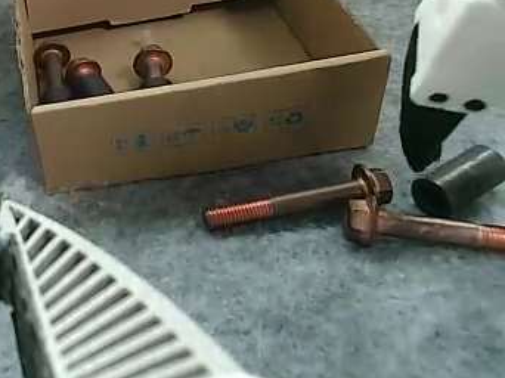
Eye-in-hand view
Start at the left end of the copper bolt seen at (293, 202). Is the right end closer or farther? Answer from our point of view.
Farther.
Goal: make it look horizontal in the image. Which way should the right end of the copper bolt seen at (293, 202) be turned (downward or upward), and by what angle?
Turn it downward by 13 deg.
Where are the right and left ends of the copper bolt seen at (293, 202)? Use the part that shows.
(390, 179) and (205, 223)
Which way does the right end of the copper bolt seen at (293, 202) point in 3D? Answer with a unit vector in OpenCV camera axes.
x=0.94, y=-0.26, z=0.21
